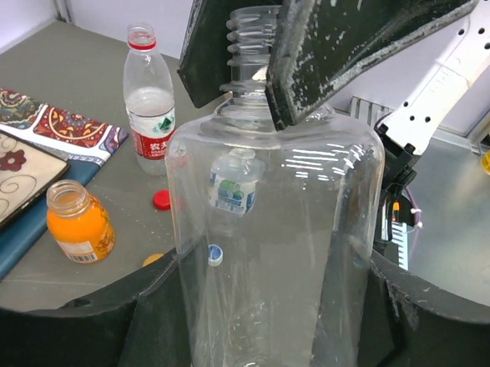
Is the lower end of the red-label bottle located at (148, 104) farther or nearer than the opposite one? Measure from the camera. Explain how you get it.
Ends: lower (153, 175); upper (143, 24)
Axis, upper to lower (right, down, forward): x=-0.14, y=0.74, z=0.66
Result: Farther.

